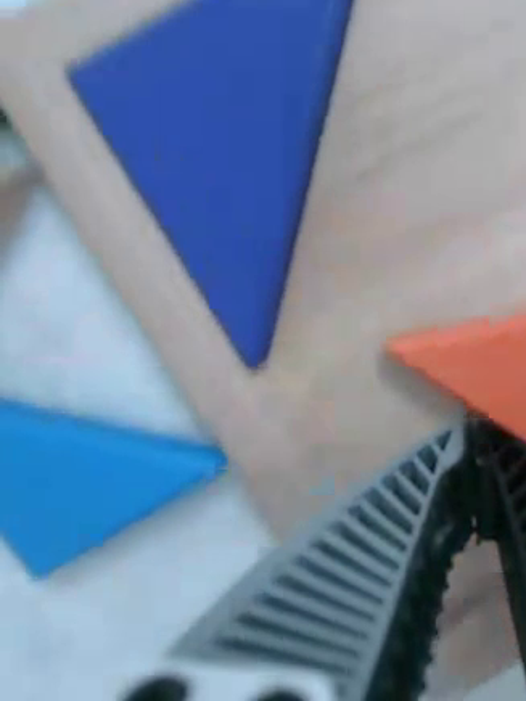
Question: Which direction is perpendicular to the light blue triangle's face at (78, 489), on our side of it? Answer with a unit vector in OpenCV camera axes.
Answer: (-0.28, 0.19, -0.94)

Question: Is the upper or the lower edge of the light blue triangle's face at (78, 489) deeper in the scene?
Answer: The lower edge.

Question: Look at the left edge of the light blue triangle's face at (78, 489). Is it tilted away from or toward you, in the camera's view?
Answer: Away from me.

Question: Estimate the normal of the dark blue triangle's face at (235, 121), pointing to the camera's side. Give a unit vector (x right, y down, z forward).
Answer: (-0.27, 0.21, -0.94)

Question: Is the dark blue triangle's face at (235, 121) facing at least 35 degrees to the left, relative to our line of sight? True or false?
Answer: False.

